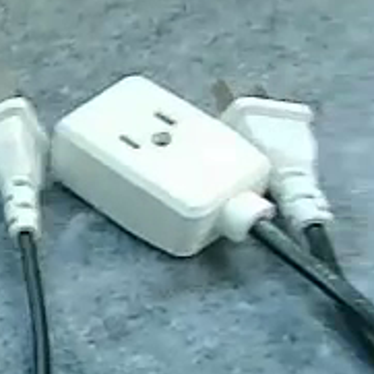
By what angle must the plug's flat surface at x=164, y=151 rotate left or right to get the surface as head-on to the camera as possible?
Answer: turn it 6° left
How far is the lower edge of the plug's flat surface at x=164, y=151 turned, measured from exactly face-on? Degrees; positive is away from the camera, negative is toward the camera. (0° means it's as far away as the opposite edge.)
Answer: -47
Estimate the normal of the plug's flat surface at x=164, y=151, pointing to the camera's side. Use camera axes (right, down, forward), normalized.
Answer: [0.10, -0.70, -0.71]
